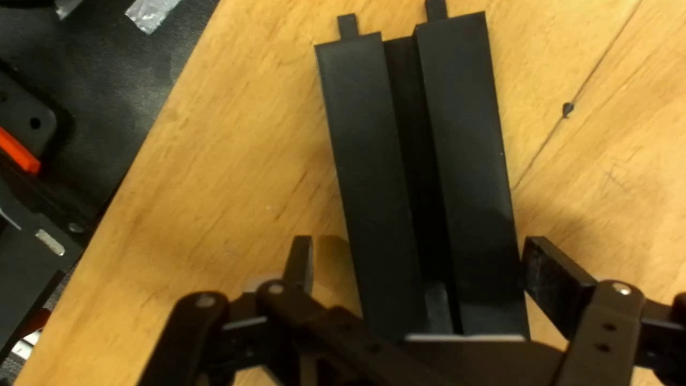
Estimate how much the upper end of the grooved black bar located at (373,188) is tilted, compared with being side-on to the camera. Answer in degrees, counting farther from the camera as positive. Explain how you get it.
Ends: upper (348,37); lower (397,338)
Axis, lower to upper (right, down, forward): (-0.17, -0.98, -0.08)
Result: -5
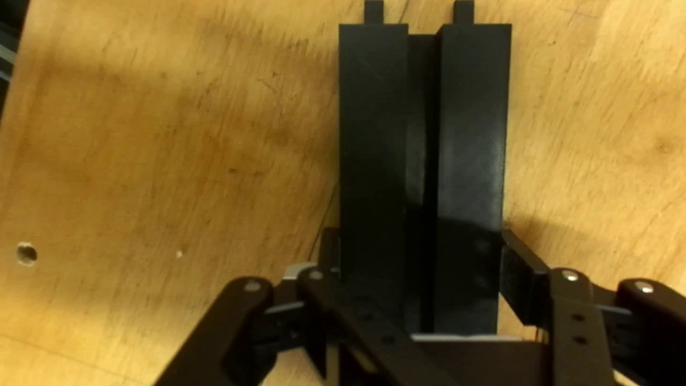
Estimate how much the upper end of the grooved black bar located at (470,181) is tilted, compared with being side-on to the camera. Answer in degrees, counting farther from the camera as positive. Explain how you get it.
Ends: upper (473,22); lower (467,335)
Axis, lower to upper (right, down, forward): (-0.03, -0.99, -0.13)
Result: -7
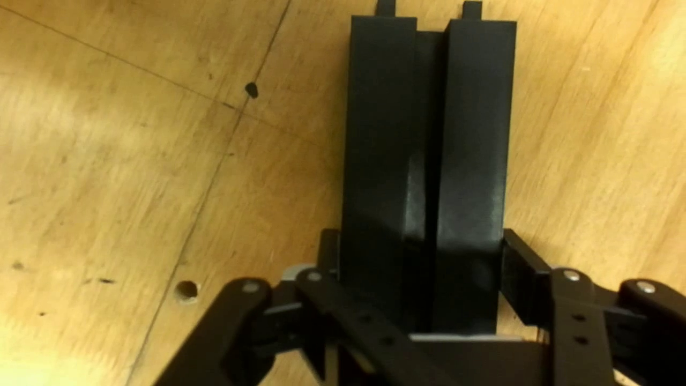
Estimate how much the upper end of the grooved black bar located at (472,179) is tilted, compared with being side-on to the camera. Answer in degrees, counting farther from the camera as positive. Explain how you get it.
Ends: upper (481,17); lower (463,335)
Axis, lower to upper (right, down, forward): (0.04, -1.00, -0.05)
Result: 0
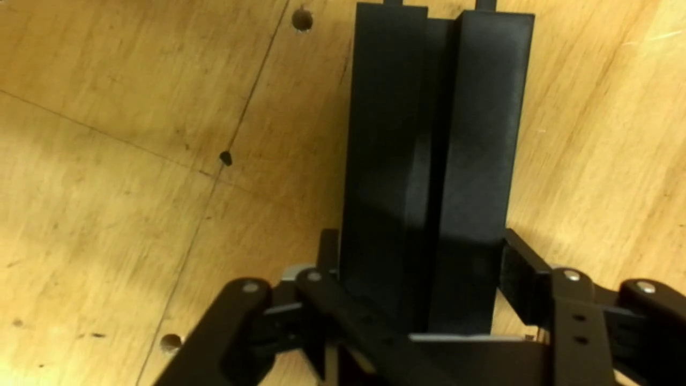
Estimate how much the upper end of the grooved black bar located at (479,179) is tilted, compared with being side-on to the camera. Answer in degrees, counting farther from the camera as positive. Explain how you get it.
Ends: upper (502,10); lower (457,337)
Axis, lower to upper (right, down, forward): (0.08, -0.98, -0.17)
Result: -7
